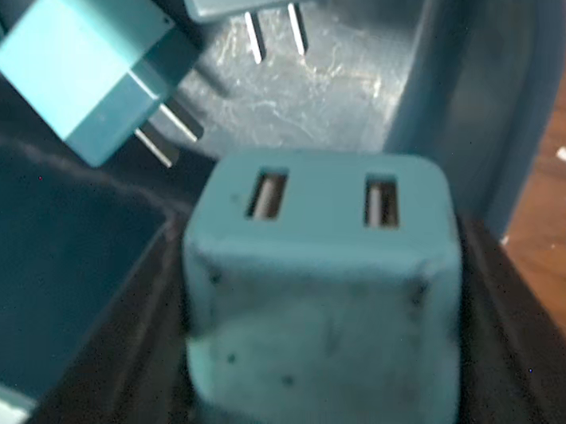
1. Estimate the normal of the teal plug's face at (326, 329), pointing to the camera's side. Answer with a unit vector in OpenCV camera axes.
(-0.12, 0.56, -0.82)
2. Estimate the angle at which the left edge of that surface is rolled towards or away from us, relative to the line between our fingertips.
Away by 6°
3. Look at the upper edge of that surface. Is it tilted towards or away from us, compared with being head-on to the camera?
Towards
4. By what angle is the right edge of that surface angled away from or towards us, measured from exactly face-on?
Towards by 5°
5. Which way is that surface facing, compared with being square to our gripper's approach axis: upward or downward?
Up
